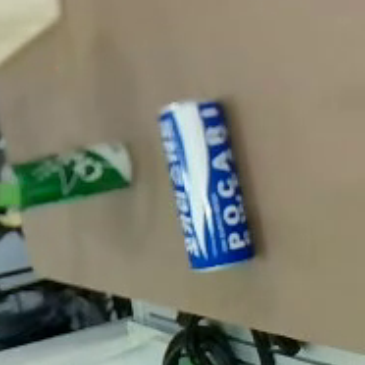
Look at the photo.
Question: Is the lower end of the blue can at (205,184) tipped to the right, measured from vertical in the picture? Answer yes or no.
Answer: Yes.

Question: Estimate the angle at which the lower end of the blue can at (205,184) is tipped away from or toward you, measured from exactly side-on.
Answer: 1 degree away from me.

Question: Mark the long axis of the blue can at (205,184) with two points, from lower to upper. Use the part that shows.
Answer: (220,268) and (189,99)

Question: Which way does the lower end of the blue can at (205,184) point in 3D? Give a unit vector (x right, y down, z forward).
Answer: [0.18, 0.98, 0.01]

